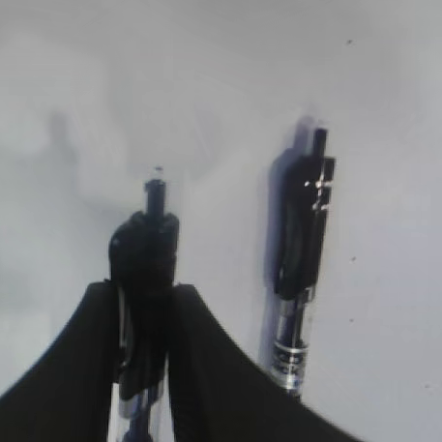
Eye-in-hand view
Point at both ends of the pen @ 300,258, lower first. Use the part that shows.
287,395 and 314,128
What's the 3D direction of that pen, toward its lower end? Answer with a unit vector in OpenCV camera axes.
(-0.07, 0.97, 0.24)
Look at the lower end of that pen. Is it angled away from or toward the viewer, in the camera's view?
away from the viewer
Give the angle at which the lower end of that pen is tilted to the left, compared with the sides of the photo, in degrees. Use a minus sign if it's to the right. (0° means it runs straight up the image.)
6
